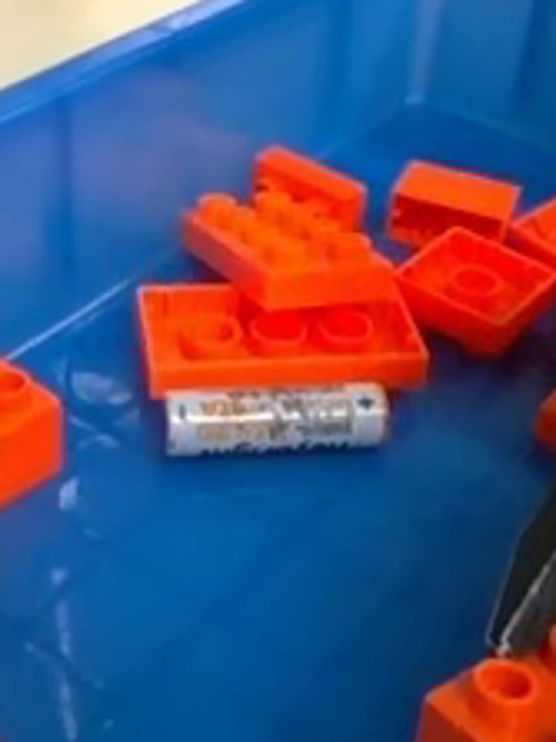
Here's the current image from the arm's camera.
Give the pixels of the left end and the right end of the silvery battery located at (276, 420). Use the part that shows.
(165, 424) and (388, 416)
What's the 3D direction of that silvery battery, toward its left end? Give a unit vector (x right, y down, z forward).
[-0.98, 0.03, -0.22]
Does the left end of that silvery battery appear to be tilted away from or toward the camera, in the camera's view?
toward
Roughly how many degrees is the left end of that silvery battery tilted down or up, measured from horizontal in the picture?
down by 2 degrees
